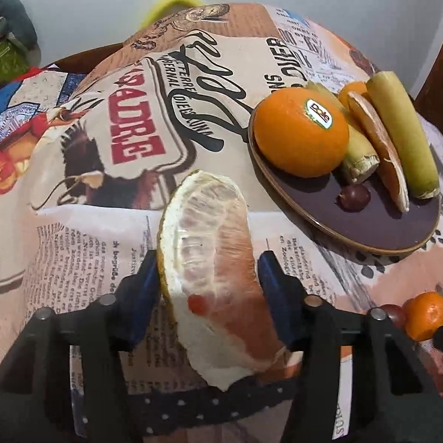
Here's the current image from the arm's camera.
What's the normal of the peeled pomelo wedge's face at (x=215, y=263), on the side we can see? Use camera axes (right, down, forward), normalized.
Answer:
x=0.33, y=-0.43, z=-0.84
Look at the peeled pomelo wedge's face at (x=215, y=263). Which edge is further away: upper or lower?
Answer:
Upper
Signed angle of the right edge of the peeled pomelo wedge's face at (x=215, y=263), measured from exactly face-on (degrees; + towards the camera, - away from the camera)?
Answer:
-19
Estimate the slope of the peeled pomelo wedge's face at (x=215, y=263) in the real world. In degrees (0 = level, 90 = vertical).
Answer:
12°
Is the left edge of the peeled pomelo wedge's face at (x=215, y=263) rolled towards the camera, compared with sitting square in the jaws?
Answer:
Yes
